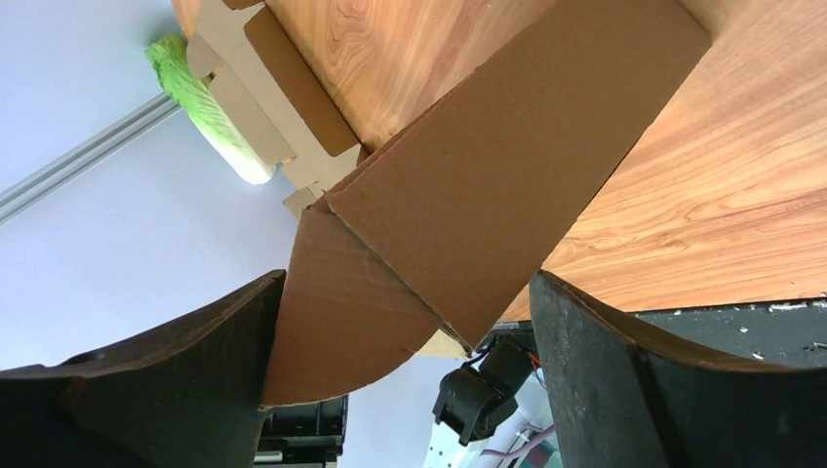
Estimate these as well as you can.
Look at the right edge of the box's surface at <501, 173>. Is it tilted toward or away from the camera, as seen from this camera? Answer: away
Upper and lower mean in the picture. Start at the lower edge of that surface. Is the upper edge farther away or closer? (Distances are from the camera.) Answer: farther away
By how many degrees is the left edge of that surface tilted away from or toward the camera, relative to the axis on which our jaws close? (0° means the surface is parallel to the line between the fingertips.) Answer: toward by 16°
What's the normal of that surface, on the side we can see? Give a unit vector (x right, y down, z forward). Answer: x=0.27, y=-0.21, z=-0.94
